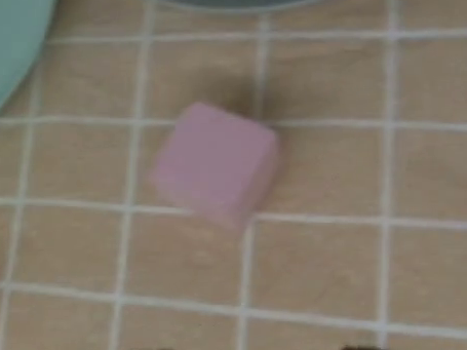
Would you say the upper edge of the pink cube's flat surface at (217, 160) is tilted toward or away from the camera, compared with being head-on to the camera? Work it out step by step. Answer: Normal (right, down, forward): [-0.11, -0.30, -0.95]
Result: Away from the camera.
